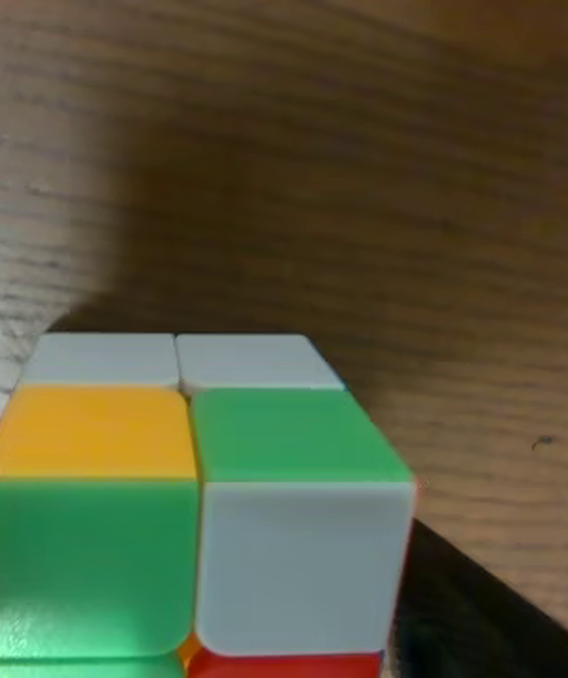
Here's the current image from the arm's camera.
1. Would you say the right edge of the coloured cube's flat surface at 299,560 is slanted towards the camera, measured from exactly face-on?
no
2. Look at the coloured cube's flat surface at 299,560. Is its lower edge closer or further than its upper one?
further
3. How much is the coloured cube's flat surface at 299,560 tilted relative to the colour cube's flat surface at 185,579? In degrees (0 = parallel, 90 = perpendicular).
0°
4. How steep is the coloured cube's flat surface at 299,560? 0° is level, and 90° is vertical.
1°
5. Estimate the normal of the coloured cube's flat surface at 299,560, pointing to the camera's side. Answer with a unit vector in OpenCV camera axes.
(0.21, 0.31, -0.93)
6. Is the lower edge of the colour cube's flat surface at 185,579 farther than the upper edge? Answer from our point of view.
yes
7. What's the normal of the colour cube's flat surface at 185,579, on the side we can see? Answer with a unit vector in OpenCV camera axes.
(0.21, 0.31, -0.93)
